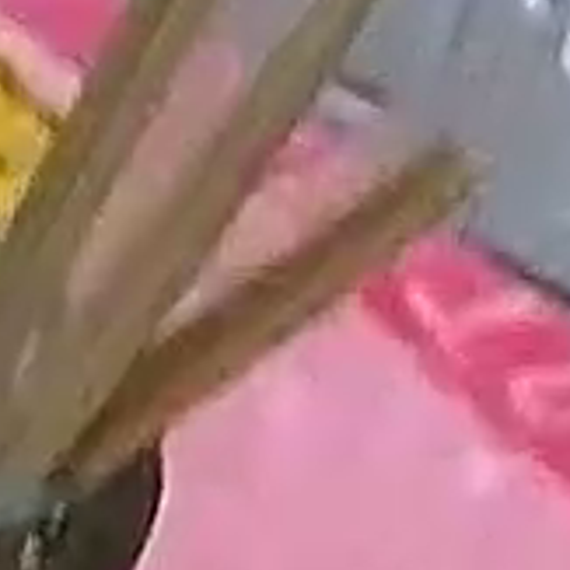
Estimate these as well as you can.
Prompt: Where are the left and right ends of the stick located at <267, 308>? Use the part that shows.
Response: <62, 463> and <468, 151>

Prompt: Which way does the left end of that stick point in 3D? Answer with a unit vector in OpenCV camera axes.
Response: (-0.77, 0.58, 0.27)

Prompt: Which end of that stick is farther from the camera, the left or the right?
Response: Left.

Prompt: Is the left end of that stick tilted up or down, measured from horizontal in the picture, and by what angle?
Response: 37 deg down.

